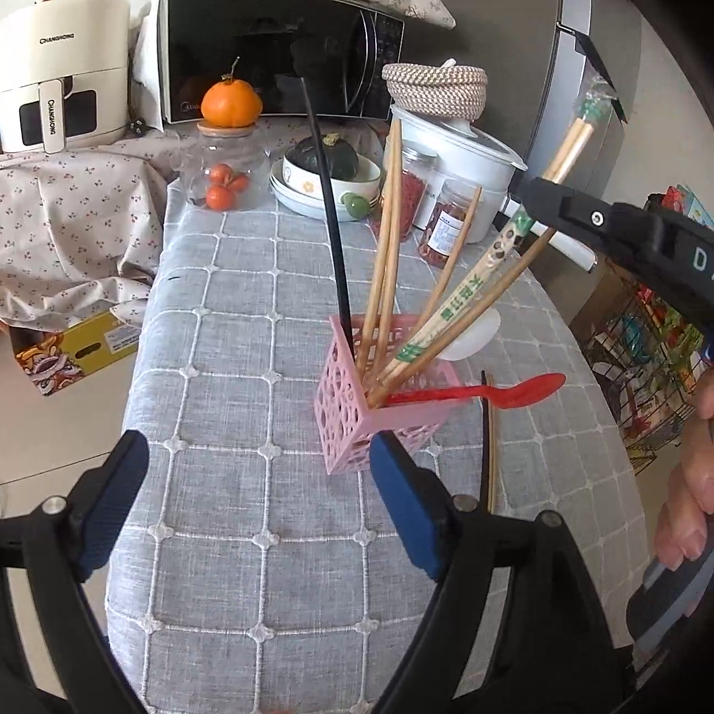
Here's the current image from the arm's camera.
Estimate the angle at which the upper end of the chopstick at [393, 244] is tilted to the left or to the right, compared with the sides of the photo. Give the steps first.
Ends: upper [396, 118]; lower [377, 370]
Result: 4° to the right.
